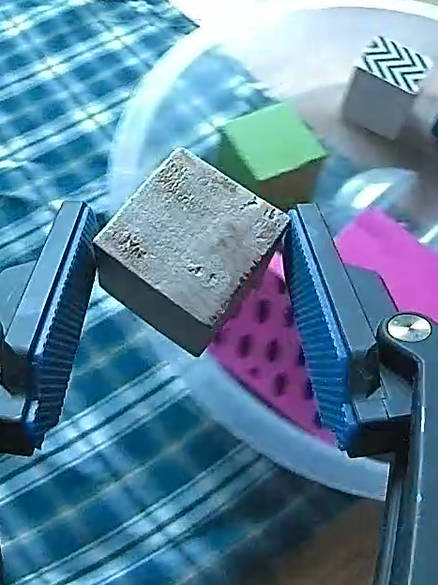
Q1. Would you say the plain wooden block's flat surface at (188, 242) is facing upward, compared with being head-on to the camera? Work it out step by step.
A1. Normal (right, down, forward): (0.11, -0.32, -0.94)
Result: Yep

